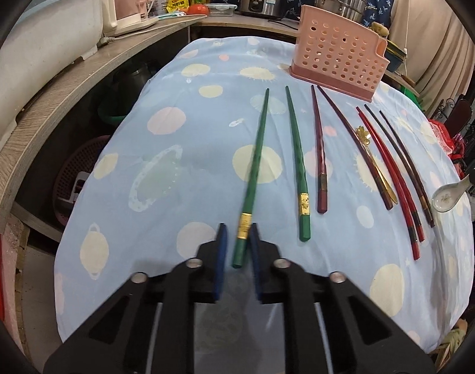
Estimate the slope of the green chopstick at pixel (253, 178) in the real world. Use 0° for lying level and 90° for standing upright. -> 1 degree
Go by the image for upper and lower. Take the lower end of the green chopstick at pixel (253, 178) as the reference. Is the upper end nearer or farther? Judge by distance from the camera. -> farther
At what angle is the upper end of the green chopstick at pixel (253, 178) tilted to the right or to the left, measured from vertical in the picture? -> 10 degrees right
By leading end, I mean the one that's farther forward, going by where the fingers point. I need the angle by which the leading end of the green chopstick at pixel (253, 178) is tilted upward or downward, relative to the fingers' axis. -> 39 degrees up
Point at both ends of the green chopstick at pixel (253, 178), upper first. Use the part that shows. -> (267, 88) and (235, 268)
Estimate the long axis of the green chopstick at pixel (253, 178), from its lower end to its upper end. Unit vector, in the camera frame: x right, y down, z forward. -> x=0.19, y=-0.82, z=0.54
